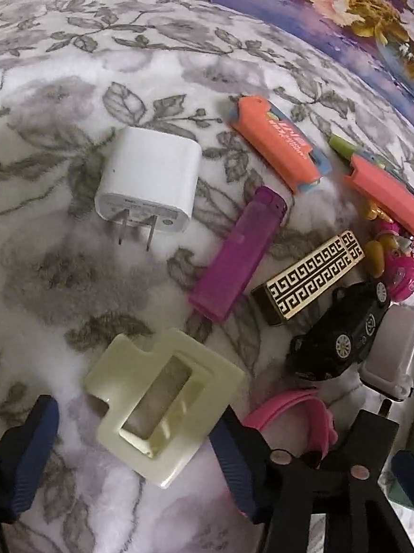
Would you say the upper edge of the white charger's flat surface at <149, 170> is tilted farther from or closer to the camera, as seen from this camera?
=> farther from the camera
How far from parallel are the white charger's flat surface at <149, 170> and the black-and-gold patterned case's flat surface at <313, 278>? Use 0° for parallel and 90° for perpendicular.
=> 3°
